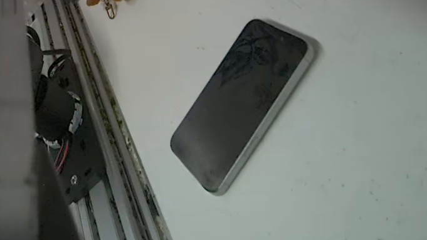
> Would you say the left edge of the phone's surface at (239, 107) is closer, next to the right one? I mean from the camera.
No.
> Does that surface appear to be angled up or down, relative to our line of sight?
Up.
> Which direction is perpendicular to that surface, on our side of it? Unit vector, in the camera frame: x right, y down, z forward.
(-0.58, -0.39, -0.71)
